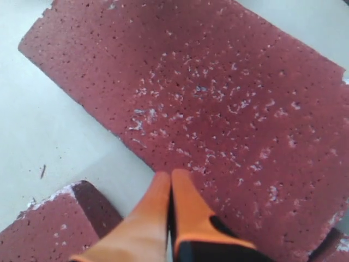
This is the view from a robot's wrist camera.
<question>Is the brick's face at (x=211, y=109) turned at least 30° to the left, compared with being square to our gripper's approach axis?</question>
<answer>No</answer>
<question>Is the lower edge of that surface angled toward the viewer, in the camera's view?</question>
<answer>Yes</answer>
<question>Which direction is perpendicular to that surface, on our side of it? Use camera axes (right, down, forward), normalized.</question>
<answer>x=-0.17, y=-0.12, z=-0.98</answer>
